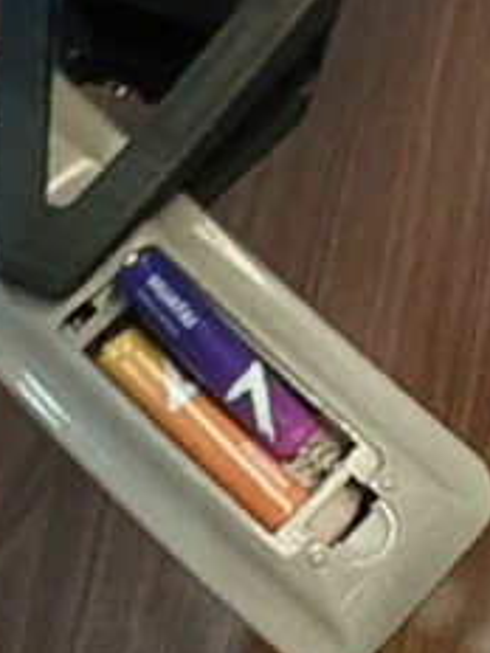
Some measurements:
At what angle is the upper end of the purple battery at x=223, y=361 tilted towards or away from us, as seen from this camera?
Towards by 1°

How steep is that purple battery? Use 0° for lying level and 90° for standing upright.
35°

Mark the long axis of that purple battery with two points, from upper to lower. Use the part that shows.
x=132, y=260 and x=317, y=461

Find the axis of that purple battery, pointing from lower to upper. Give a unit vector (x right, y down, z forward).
[-0.67, -0.74, -0.01]

